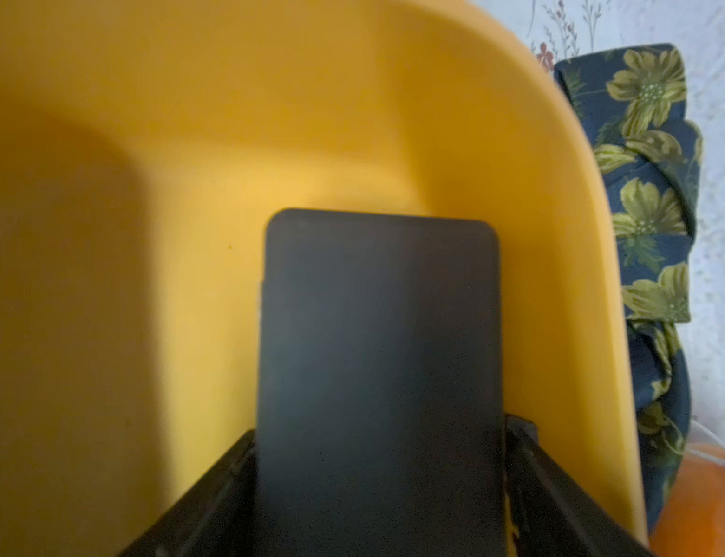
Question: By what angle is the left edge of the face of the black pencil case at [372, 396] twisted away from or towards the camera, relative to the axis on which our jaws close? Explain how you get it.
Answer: Normal (right, down, forward): [0.13, -0.06, -0.99]
Line between the fingertips: [1.00, 0.01, -0.08]
Result: 12° towards

